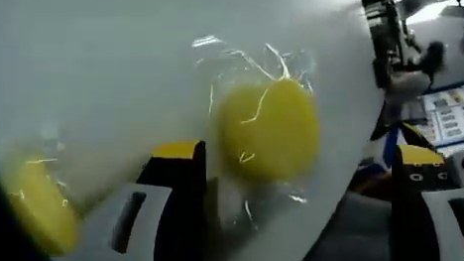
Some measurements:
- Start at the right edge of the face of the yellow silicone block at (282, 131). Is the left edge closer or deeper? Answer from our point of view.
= closer
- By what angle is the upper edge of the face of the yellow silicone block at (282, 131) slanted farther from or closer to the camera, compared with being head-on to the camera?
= 0°
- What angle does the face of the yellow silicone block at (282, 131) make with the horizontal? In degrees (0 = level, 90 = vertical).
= 10°
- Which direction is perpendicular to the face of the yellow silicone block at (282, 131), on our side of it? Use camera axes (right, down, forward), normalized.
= x=0.50, y=0.02, z=-0.86
